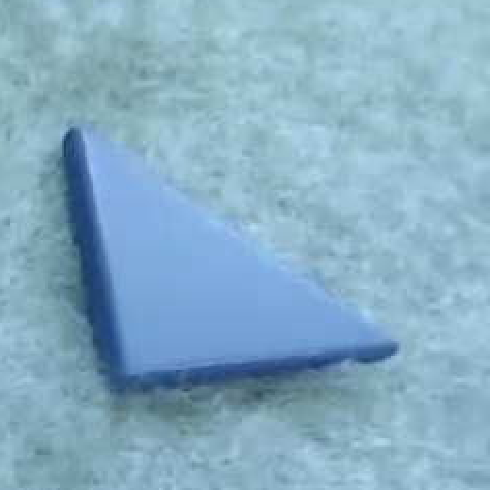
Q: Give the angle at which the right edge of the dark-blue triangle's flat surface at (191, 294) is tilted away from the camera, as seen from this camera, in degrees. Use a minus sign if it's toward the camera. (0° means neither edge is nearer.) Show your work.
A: Normal (right, down, forward): [0.38, -0.40, -0.83]
Result: 21
